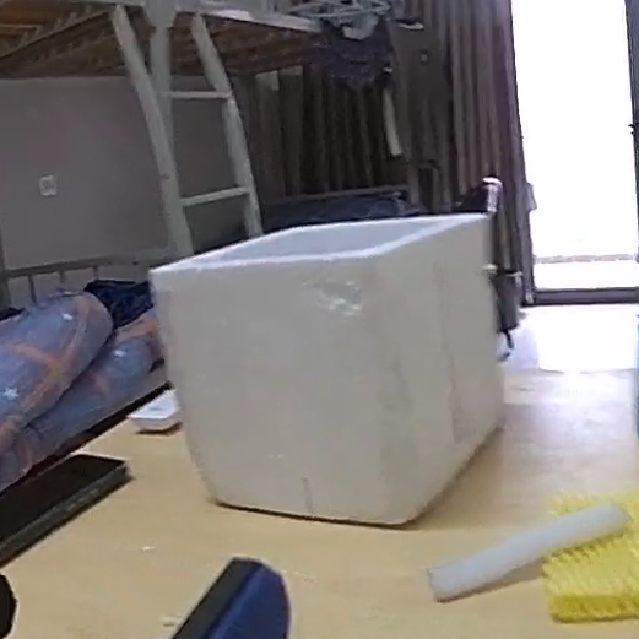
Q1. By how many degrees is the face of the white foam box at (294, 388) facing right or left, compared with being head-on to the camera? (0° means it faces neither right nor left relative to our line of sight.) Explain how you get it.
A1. Normal (right, down, forward): x=-0.52, y=0.26, z=-0.82
Result: 35° left

